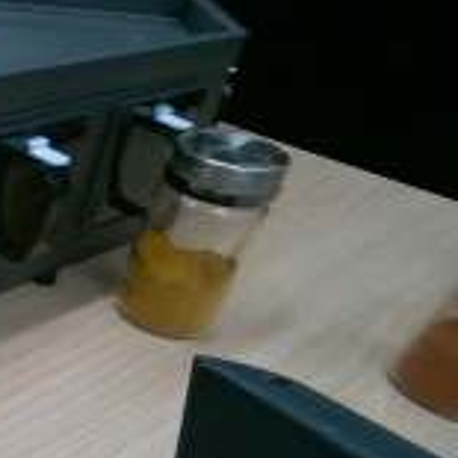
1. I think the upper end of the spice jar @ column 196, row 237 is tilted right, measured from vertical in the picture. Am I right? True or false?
true
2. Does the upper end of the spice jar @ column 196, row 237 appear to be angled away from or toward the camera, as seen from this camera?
toward
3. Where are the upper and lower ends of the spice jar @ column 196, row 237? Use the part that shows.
column 241, row 132 and column 155, row 333
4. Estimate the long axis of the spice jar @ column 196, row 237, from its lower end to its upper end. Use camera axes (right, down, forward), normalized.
[0.32, -0.88, -0.35]
